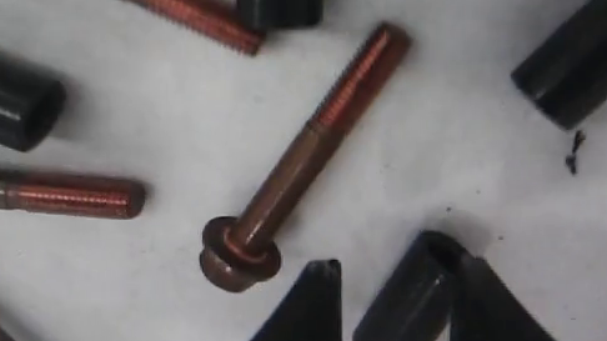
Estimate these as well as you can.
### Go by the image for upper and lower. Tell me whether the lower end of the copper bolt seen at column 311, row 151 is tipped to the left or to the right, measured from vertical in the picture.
Left

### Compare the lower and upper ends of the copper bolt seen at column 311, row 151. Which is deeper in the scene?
Lower

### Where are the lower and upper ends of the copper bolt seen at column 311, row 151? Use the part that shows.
column 215, row 284 and column 399, row 28

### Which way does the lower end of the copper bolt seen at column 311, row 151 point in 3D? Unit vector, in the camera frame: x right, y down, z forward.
[-0.52, 0.73, 0.45]

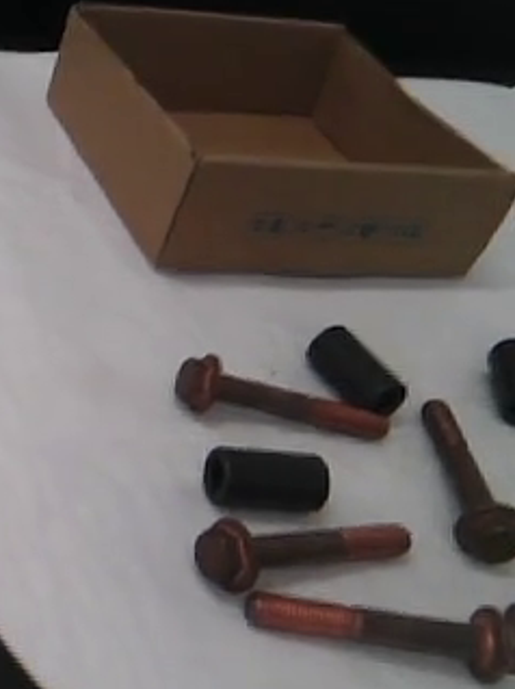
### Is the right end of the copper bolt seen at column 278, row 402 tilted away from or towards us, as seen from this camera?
Away

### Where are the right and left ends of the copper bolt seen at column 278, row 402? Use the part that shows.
column 388, row 429 and column 176, row 377

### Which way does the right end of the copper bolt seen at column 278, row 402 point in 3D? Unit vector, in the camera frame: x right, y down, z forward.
[0.87, 0.24, 0.43]

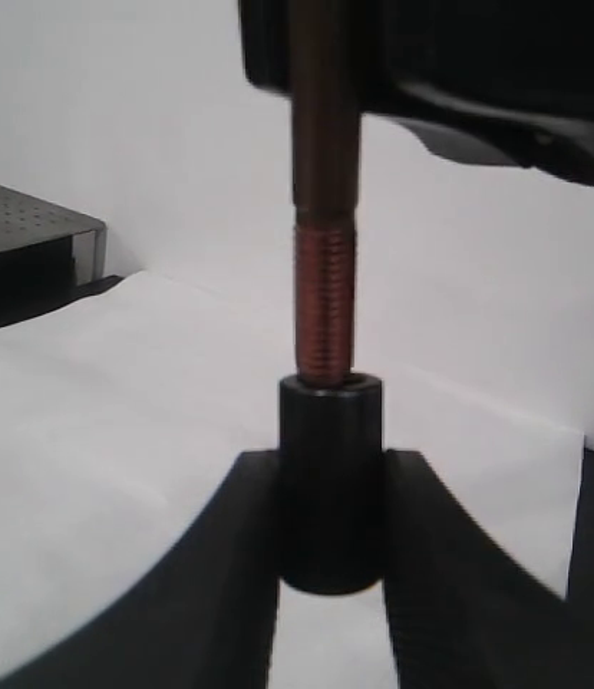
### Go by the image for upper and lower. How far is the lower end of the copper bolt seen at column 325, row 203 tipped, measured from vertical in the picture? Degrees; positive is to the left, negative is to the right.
-1

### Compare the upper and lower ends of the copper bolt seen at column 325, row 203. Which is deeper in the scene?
Lower

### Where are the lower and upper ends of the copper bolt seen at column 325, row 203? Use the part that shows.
column 329, row 388 and column 321, row 0

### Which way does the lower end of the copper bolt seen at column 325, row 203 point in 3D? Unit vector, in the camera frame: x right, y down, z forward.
[0.03, 0.94, 0.33]

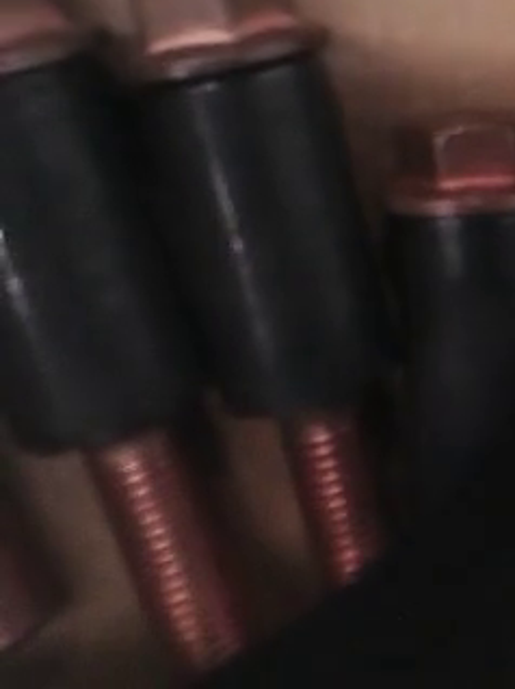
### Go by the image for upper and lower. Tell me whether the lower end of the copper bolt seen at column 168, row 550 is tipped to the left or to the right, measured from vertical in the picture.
Right

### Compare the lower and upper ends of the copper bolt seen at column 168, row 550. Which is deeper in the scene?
Lower

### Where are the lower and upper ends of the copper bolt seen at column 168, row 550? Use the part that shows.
column 211, row 667 and column 125, row 436

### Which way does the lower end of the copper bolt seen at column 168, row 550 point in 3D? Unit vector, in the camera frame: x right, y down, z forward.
[0.33, 0.92, 0.24]

